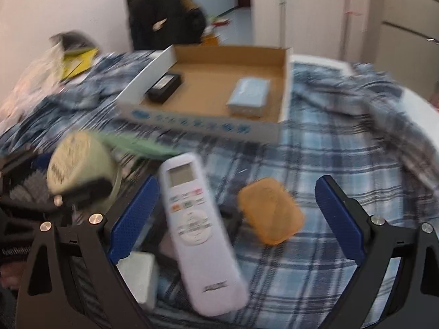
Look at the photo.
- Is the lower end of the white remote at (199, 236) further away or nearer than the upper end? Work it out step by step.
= Ends: lower (225, 313); upper (180, 154)
Axis, upper to lower (right, down, forward): x=0.27, y=0.79, z=-0.55
Result: Nearer.
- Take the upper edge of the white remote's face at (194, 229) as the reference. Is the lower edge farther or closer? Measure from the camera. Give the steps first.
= Normal (right, down, forward): x=-0.14, y=-0.54, z=-0.83
Result: Closer.
